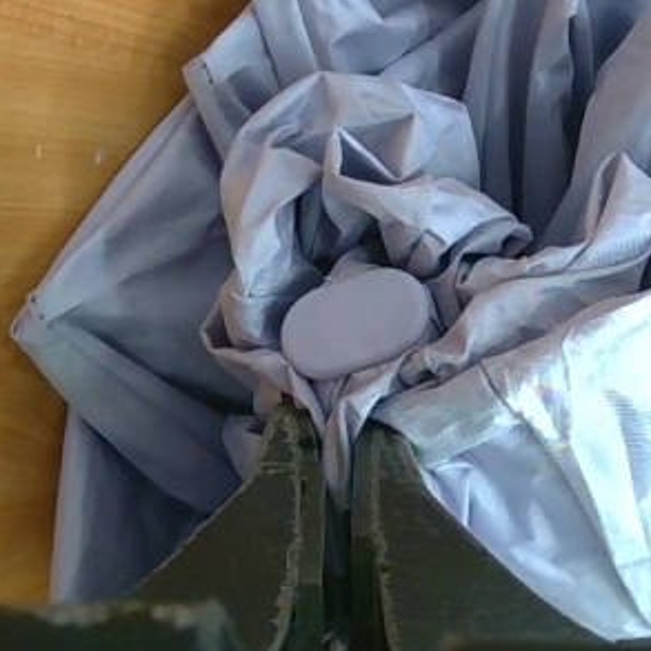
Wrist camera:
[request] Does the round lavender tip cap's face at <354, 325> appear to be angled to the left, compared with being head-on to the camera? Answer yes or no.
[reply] Yes
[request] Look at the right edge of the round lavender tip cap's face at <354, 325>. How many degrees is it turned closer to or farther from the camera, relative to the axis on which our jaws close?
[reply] 13° closer to the camera
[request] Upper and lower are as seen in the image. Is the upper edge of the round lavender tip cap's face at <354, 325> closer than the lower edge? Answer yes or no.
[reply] No
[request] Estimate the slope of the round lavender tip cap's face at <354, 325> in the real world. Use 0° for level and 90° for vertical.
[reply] 79°
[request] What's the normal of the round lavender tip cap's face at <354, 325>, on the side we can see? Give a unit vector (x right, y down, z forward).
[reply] [-0.24, -0.52, -0.82]
